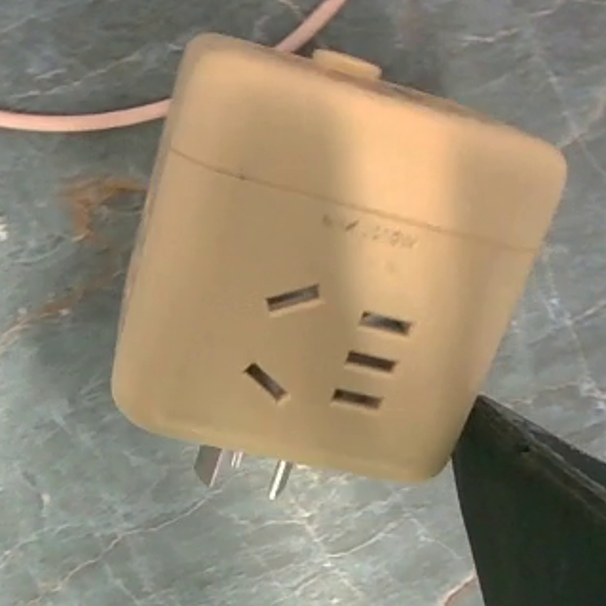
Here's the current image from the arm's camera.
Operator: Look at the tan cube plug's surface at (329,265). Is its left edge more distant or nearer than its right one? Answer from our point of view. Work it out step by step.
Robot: Normal (right, down, forward): (0.18, 0.31, -0.93)
Result: nearer
